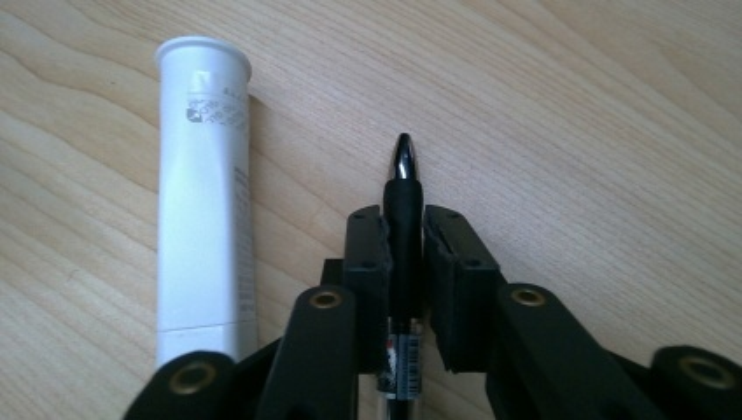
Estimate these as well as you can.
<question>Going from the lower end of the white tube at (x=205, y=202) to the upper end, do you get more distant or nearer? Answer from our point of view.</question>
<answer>More distant.</answer>
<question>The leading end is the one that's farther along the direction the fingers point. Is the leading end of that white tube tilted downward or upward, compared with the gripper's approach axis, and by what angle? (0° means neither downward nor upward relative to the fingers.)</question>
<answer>Up by 60 deg.</answer>
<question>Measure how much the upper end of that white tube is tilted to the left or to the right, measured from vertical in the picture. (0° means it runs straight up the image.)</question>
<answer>Right by 1 deg.</answer>
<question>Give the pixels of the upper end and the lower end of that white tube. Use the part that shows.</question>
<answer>(x=208, y=37) and (x=203, y=365)</answer>
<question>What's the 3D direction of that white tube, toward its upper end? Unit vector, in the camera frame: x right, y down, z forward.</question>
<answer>x=-0.08, y=-0.98, z=0.21</answer>
